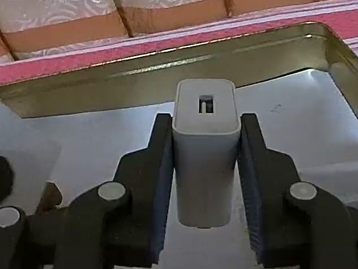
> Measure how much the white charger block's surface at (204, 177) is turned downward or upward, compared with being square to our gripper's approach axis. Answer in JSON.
{"direction": "down", "degrees": 3}
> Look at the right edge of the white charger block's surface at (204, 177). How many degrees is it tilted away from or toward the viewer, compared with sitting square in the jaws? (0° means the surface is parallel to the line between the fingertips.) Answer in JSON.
{"direction": "toward", "degrees": 1}
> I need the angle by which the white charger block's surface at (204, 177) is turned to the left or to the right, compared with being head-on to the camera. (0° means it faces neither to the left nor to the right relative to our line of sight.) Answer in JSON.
{"direction": "none", "degrees": 0}
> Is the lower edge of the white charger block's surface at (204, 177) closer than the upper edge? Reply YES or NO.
NO
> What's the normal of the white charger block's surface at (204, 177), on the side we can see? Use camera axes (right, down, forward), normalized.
(-0.07, 0.56, -0.83)
